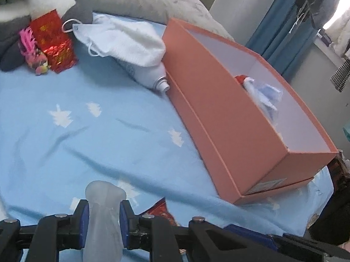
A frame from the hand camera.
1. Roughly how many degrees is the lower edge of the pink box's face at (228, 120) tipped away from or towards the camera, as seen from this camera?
7 deg towards the camera
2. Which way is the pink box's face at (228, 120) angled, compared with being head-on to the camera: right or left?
left
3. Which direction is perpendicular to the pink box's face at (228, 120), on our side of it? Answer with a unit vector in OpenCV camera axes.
[-0.79, -0.06, -0.61]
